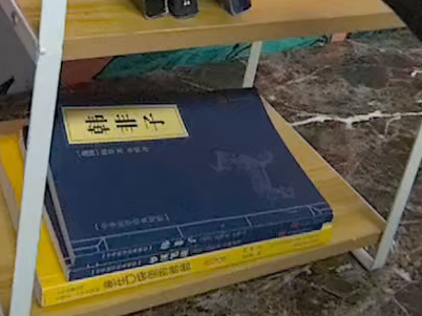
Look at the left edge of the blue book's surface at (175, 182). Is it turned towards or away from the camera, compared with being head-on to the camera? Towards the camera.
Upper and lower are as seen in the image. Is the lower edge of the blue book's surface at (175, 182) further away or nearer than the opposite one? Nearer.
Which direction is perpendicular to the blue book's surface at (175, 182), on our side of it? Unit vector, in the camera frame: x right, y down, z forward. [0.25, -0.72, -0.65]
